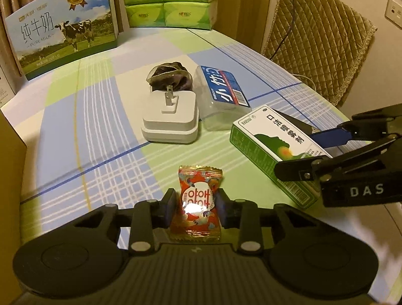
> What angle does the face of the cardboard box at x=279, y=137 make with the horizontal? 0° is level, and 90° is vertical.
4°.
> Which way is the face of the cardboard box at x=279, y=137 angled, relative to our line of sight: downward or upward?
Upward.
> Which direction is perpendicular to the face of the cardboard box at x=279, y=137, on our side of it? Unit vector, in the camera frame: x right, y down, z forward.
[-0.02, -0.59, -0.81]
